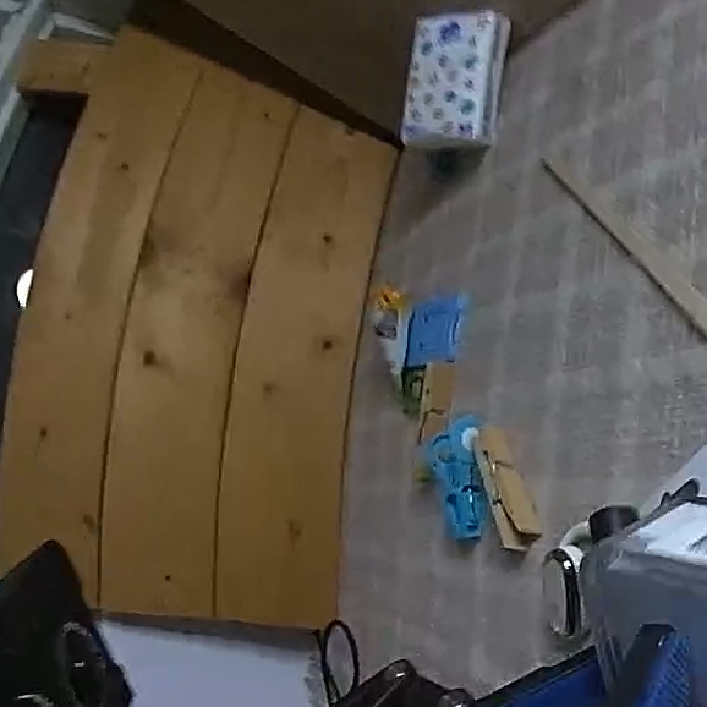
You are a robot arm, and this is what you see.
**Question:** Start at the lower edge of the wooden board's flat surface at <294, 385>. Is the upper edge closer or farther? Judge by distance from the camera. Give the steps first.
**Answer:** Normal (right, down, forward): [0.10, -0.19, -0.98]
Result: Farther

